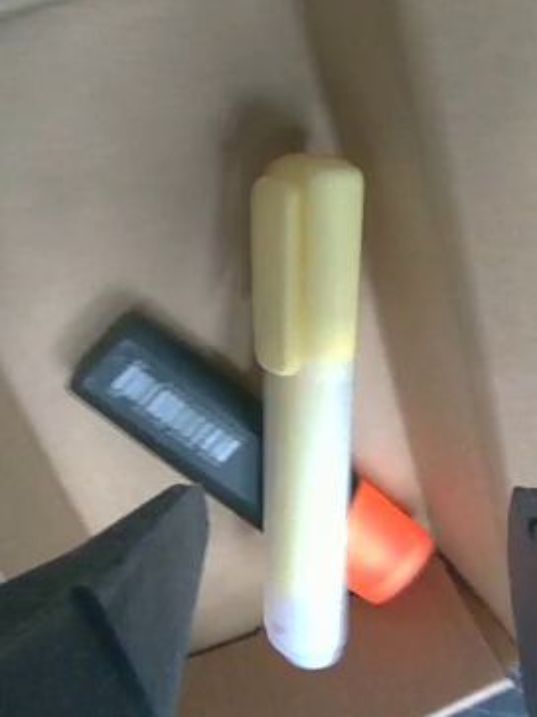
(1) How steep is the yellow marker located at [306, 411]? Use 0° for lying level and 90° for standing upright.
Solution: 4°.
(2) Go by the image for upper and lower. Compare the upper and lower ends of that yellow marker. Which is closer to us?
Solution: Upper.
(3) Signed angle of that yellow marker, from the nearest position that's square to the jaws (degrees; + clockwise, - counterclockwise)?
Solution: 2
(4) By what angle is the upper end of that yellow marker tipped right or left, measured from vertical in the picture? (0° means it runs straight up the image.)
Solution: 0°.
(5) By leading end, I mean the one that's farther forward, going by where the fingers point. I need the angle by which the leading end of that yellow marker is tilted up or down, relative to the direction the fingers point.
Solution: Up by 64°.
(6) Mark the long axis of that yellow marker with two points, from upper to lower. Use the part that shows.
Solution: [305, 154] and [308, 668]
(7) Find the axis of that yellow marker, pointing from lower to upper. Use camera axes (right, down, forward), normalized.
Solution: [-0.02, -0.93, -0.36]
